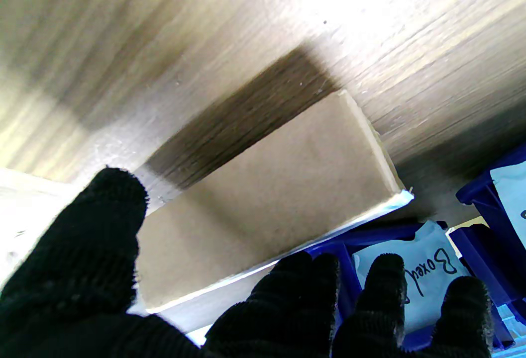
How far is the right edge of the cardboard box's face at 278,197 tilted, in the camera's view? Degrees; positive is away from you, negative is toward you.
-28
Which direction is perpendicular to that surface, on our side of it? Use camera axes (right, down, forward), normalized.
(-0.52, 0.03, -0.86)
